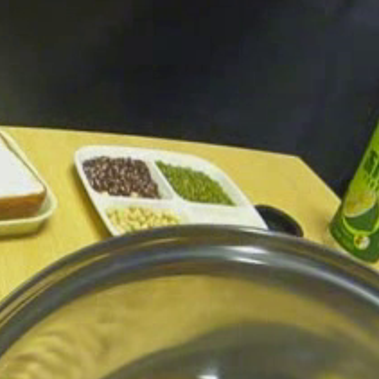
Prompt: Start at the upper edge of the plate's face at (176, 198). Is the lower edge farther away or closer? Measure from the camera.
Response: closer

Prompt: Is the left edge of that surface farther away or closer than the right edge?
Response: closer

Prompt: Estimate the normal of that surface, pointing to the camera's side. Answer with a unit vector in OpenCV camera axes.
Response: [0.30, -0.84, -0.44]

